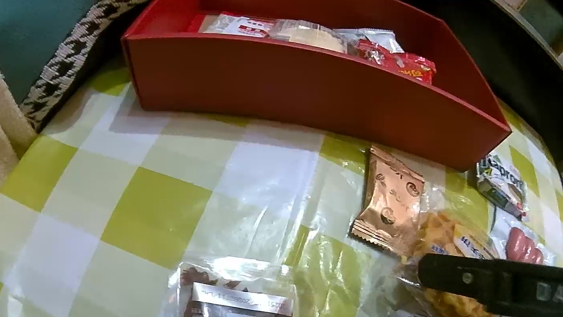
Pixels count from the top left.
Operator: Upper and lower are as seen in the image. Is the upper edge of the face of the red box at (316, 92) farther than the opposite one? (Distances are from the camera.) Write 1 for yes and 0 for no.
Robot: 0
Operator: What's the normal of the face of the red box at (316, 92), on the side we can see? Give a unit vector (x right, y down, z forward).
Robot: (-0.05, 0.79, -0.61)
